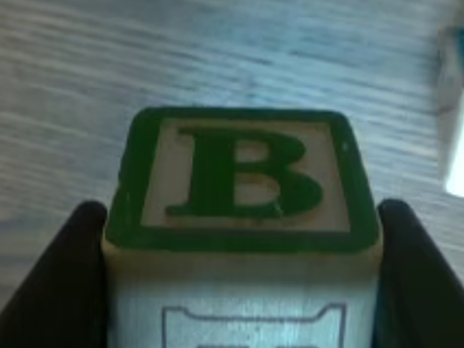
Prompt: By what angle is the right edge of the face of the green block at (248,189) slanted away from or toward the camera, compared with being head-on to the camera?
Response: 2 deg away from the camera

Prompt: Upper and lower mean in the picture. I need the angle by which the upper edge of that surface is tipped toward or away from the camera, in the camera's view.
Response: 52 deg away from the camera

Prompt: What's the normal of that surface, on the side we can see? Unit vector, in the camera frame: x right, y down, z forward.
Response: (0.01, -0.80, -0.60)

